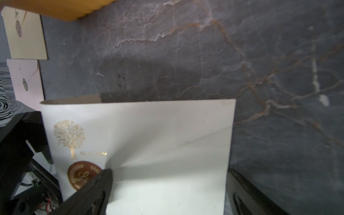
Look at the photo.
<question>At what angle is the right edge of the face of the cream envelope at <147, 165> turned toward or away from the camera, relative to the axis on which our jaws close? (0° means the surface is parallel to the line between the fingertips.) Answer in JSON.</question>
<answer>{"direction": "away", "degrees": 1}</answer>
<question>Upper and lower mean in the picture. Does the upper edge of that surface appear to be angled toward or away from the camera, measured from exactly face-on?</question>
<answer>Toward</answer>
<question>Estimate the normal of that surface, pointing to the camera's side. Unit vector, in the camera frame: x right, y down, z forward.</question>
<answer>x=0.03, y=0.14, z=-0.99</answer>
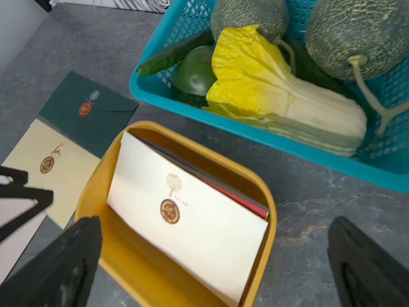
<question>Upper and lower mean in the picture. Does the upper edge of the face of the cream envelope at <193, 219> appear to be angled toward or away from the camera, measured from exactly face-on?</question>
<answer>Toward</answer>
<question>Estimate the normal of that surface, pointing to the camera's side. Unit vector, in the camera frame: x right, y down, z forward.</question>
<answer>x=-0.49, y=0.21, z=-0.85</answer>
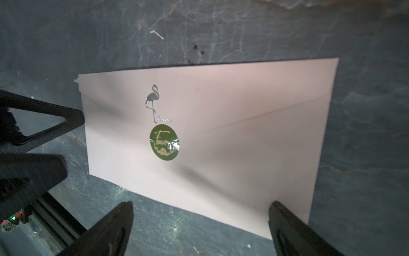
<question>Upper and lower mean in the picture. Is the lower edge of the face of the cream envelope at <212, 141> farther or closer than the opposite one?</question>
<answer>Farther</answer>
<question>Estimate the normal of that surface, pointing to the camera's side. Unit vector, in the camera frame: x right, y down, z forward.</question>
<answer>x=-0.37, y=0.16, z=-0.92</answer>
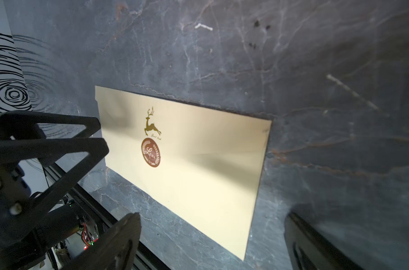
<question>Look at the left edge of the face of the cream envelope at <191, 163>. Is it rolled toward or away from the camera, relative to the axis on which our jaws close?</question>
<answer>Away</answer>
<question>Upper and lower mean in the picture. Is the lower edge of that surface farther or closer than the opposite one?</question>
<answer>Farther</answer>
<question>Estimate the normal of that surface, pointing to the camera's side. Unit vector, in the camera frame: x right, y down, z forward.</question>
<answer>x=-0.57, y=0.23, z=-0.79</answer>
